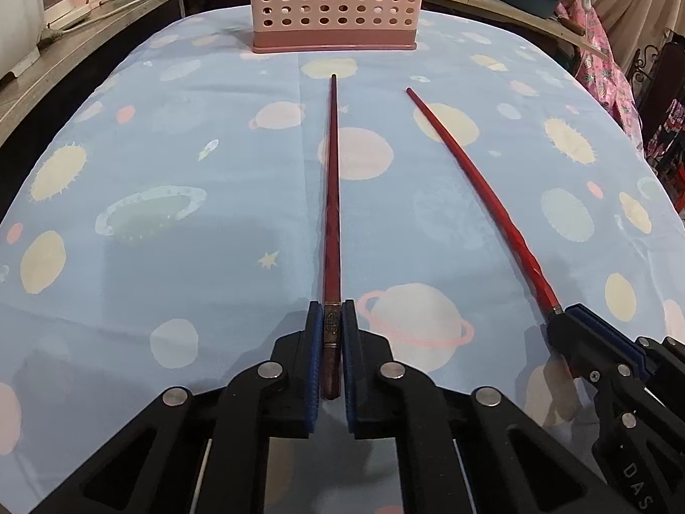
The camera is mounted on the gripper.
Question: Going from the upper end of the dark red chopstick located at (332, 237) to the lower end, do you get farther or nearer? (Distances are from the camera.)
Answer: Nearer

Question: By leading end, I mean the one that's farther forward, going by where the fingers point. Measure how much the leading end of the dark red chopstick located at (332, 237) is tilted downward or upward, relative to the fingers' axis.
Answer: 38 degrees up

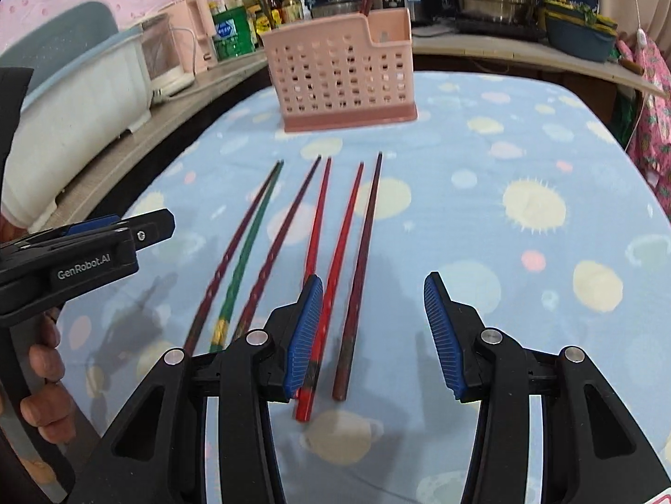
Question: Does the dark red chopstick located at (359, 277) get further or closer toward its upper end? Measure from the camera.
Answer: Further

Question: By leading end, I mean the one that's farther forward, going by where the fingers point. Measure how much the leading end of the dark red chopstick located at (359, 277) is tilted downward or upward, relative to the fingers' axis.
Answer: 29 degrees up

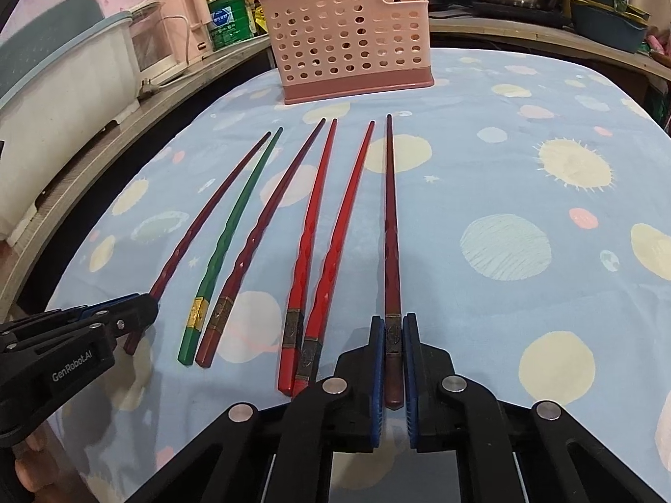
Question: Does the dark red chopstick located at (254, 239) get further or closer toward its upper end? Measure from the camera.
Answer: Further

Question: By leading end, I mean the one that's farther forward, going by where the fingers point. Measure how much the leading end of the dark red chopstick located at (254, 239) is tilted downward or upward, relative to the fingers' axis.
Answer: 36 degrees up

